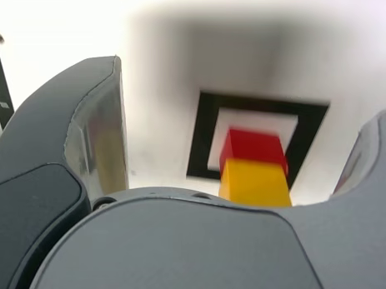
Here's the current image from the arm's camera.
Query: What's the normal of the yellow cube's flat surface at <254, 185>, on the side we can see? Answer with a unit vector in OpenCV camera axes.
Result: [0.10, -0.67, -0.74]
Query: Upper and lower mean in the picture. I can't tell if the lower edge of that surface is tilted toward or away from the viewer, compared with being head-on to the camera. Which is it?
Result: Toward the viewer.
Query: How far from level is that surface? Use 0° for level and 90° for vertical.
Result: 87 degrees.
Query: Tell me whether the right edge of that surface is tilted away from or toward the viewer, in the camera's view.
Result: Away from the viewer.
